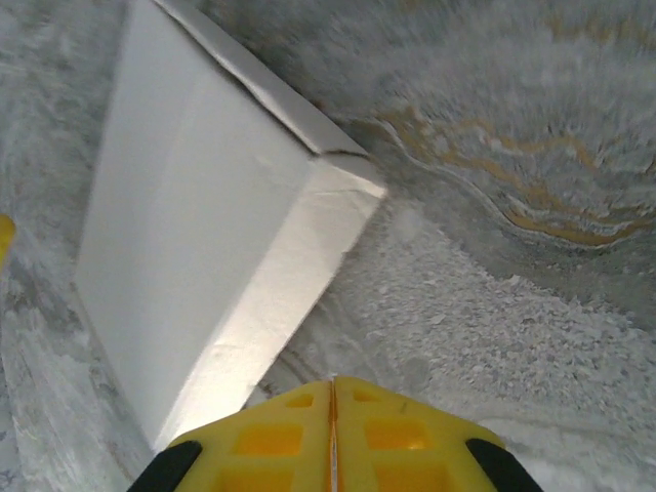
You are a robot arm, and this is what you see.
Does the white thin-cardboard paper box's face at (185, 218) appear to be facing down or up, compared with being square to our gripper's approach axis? up
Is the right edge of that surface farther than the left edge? no
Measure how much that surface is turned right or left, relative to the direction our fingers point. left by 40°
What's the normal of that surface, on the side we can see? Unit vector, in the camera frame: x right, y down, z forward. (-0.63, 0.10, -0.77)
